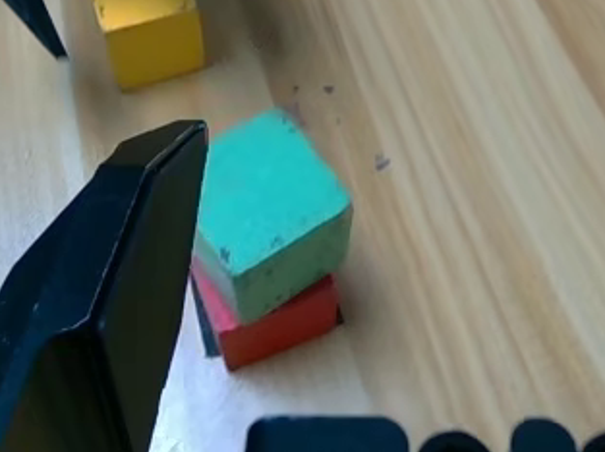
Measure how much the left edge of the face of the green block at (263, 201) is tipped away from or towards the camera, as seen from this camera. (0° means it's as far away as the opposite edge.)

Away by 4°.

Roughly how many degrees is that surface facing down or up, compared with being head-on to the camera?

Up by 31°.

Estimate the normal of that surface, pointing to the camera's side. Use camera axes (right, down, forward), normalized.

(-0.02, -0.48, -0.88)

